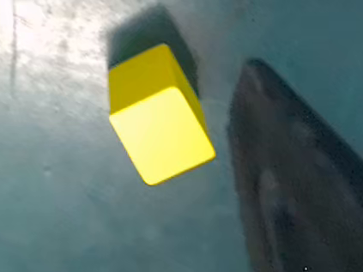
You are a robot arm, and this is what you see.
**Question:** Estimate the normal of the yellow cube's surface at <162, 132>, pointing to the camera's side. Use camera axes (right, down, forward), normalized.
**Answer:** x=0.11, y=0.56, z=-0.82

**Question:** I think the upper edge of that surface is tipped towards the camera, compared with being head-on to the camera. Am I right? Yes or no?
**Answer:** Yes

